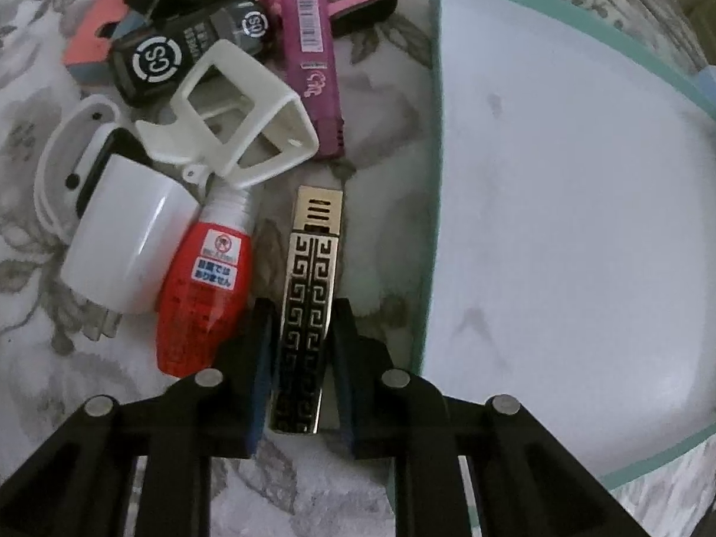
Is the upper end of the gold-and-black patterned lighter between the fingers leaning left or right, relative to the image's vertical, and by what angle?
right by 7 degrees
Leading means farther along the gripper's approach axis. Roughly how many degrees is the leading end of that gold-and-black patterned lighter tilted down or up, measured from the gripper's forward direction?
up by 60 degrees
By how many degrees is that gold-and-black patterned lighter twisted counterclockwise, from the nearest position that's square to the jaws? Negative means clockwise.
-8
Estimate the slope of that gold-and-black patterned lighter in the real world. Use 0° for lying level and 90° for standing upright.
1 degree
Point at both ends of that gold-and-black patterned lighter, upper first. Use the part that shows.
column 321, row 187 and column 292, row 433
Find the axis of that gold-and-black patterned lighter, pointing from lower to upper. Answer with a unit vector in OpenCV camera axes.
(0.09, -0.99, 0.13)
